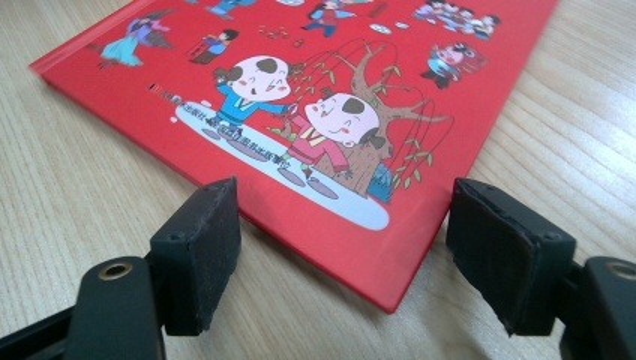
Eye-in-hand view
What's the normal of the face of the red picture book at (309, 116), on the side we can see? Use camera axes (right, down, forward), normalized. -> [-0.04, -0.49, -0.87]
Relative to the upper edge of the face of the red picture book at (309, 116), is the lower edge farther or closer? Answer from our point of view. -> closer
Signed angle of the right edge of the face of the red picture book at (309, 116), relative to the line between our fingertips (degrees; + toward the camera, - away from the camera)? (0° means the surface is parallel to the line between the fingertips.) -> 3
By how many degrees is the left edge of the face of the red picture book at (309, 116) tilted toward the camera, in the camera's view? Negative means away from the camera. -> -4
